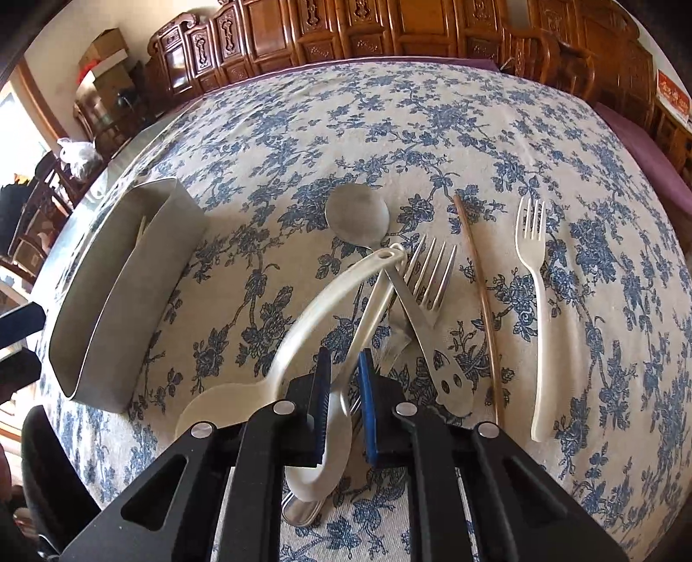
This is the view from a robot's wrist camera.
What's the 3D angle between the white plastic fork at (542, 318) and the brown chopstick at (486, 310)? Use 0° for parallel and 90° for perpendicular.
10 degrees.

